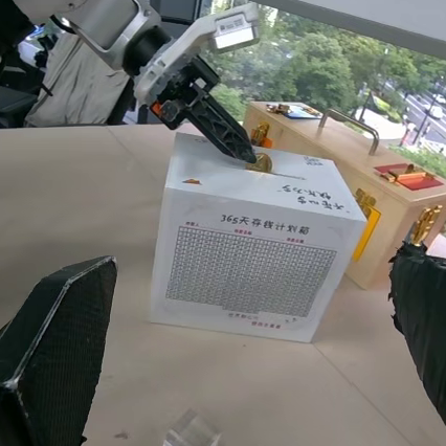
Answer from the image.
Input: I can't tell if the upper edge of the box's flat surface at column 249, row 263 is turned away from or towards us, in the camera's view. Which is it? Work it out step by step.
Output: Normal (right, down, forward): (0.02, 0.49, -0.87)
Result: Towards us
